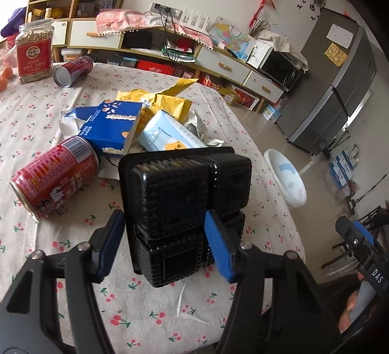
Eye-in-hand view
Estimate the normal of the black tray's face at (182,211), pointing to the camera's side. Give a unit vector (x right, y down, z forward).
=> [0.57, 0.16, -0.80]
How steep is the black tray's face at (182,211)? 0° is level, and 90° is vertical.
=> 42°
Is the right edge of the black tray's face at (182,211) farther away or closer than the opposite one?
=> Farther away
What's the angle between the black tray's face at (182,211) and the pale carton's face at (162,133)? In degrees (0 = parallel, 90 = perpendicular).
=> 40°
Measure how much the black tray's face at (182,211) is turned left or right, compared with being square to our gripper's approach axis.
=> Right by 24°
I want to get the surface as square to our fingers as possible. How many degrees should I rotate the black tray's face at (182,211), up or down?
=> Turn it down by 7°
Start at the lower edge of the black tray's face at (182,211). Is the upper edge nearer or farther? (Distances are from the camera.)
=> Nearer
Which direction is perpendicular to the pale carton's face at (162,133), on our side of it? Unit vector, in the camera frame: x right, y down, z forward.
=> [-0.09, 0.22, -0.97]
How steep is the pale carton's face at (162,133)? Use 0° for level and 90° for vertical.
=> 59°
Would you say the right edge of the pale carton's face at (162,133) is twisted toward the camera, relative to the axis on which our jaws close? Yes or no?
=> Yes
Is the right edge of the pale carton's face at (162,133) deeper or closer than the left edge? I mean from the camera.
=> Closer
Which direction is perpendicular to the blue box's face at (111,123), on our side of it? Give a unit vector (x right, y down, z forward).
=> [0.26, -0.61, -0.75]
